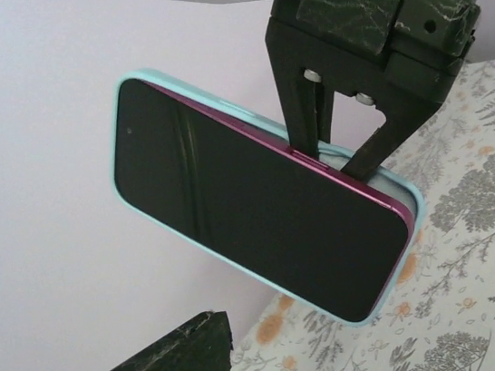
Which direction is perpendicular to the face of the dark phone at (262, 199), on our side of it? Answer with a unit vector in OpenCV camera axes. x=-0.52, y=0.37, z=-0.77
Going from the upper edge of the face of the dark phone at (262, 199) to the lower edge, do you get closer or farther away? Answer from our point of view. farther away
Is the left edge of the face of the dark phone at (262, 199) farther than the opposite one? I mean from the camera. yes
